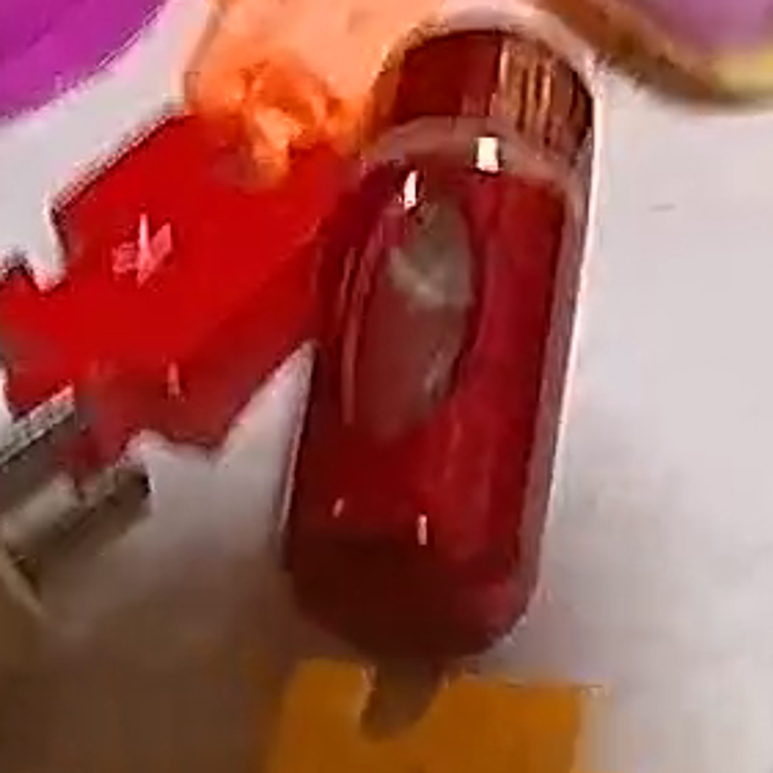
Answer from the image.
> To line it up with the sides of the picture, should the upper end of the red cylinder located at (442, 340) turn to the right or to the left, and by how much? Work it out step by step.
Ends: upper (493, 23); lower (392, 658)
Result: Turn it 9 degrees left.
